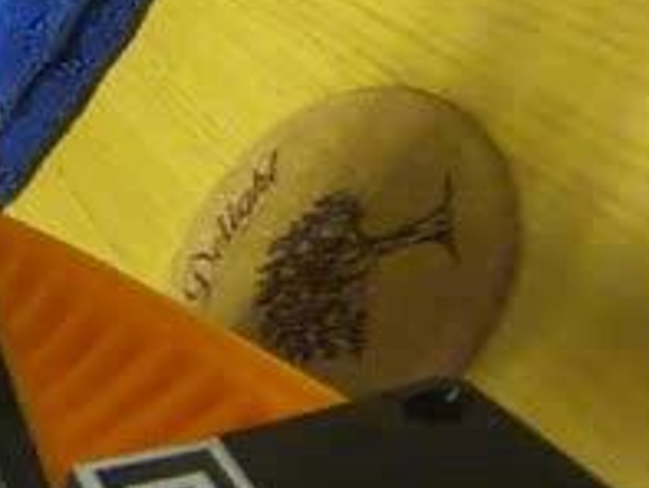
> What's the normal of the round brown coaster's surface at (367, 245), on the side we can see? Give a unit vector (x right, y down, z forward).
x=-0.67, y=-0.19, z=-0.71
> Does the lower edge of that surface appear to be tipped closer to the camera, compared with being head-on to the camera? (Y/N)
Y
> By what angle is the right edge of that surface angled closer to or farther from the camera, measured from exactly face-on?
closer by 41°
